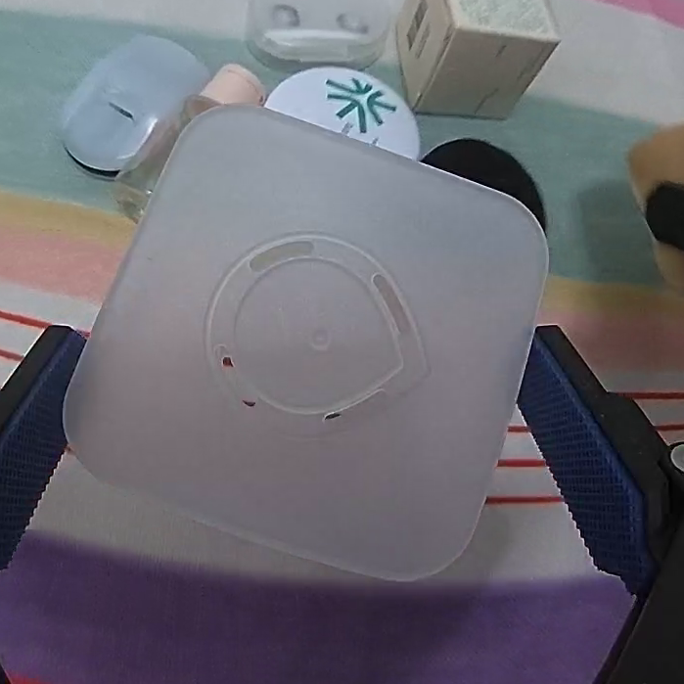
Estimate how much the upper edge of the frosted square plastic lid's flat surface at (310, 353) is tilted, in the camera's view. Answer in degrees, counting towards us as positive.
-2
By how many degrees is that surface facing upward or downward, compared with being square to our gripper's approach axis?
34° up
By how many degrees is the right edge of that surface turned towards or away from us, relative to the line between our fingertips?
2° away
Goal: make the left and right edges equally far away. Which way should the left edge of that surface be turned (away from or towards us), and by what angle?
Turn it 4° away from us
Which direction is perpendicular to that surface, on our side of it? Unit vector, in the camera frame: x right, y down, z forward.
x=0.12, y=-0.05, z=-0.99
